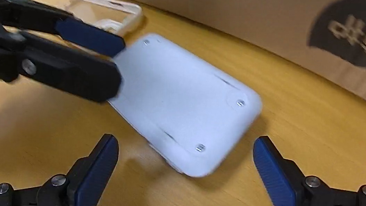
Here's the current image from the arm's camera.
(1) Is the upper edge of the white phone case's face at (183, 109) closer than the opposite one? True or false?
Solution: False
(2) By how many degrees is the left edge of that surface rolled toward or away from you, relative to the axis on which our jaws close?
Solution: 8° away
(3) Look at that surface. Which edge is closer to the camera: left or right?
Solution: Right
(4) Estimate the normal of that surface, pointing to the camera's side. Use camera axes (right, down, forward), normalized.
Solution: x=-0.14, y=-0.52, z=-0.84
